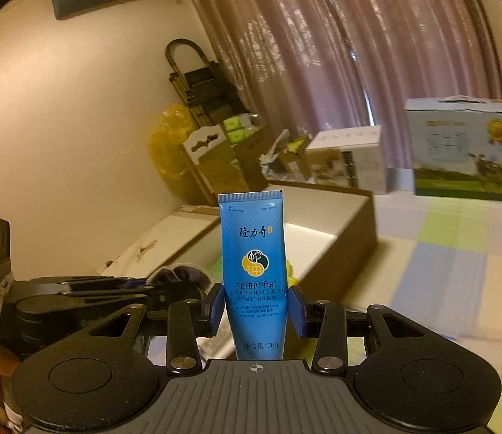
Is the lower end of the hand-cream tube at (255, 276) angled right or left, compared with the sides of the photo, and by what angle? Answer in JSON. {"direction": "right", "degrees": 3}
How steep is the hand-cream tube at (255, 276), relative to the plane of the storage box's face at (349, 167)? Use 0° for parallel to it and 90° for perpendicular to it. 44°
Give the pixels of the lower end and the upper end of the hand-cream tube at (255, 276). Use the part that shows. (260, 360) and (251, 191)
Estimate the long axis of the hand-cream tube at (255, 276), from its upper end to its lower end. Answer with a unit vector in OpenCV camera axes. [0.05, 0.98, -0.21]
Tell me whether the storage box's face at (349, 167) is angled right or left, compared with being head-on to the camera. left
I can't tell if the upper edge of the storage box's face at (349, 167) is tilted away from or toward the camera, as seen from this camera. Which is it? toward
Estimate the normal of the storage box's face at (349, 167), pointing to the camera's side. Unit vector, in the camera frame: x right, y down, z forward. [-0.48, 0.60, -0.64]
